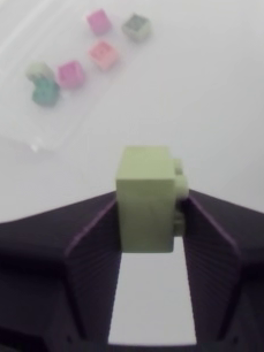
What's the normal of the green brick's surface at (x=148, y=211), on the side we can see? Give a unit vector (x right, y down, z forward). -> [-0.09, 0.38, -0.92]
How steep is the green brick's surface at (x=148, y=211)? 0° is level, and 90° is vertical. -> 34°.
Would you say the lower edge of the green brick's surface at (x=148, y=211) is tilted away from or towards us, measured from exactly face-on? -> Away from us.
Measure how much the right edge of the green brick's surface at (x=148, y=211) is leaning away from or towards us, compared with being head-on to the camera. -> Towards us by 2°.
